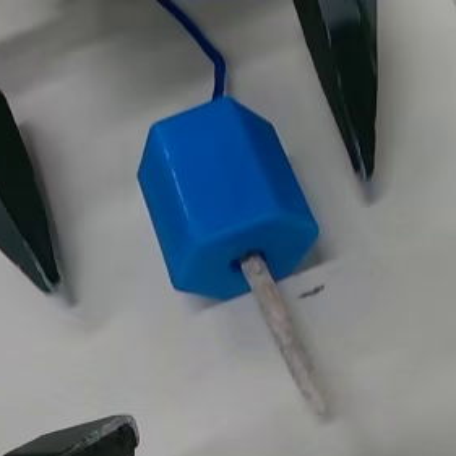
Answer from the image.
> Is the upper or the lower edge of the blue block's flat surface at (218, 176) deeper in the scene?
The upper edge.
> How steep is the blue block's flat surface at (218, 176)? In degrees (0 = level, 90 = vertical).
3°.
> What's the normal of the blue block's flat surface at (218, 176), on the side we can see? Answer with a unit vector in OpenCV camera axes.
(-0.14, -0.47, -0.87)
